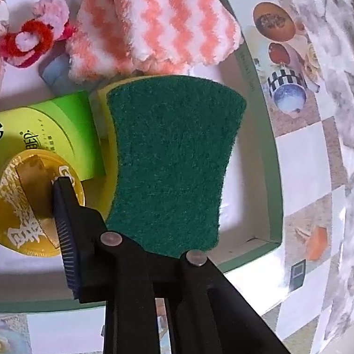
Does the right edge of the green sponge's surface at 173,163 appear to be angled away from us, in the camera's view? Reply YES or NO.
YES

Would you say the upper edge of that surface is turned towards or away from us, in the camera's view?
Towards

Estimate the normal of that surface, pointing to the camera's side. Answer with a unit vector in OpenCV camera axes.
(0.36, 0.33, -0.87)

